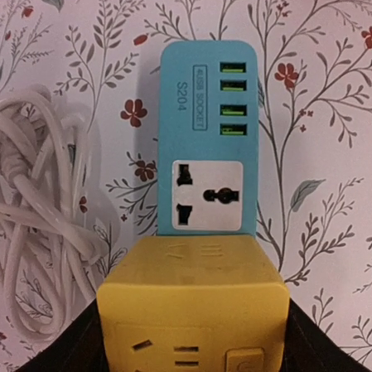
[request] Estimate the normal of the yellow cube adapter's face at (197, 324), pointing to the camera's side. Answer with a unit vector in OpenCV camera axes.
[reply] [-0.06, 0.07, -1.00]
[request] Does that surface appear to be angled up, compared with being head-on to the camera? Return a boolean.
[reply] False
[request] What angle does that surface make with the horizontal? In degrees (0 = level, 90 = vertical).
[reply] 3 degrees.
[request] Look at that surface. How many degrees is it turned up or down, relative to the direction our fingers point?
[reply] Up by 24 degrees.
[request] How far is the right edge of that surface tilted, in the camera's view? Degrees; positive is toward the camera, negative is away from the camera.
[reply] 1
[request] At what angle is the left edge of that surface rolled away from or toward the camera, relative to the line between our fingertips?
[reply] Away from the camera by 2 degrees.
